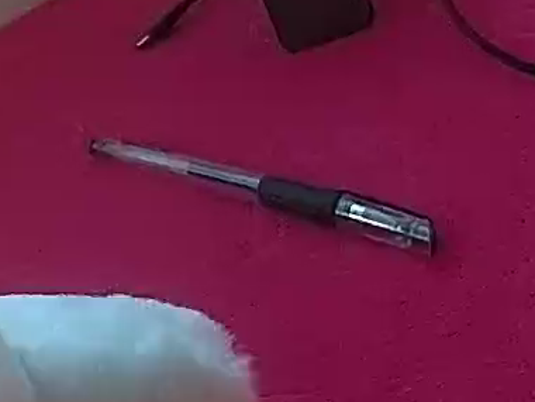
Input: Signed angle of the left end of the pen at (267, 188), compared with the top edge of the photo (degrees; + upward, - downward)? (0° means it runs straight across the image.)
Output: 16
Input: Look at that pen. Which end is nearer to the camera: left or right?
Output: right
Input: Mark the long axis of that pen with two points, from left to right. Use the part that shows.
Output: (90, 143) and (439, 241)
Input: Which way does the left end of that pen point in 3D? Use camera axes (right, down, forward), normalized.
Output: x=-0.79, y=-0.21, z=0.58
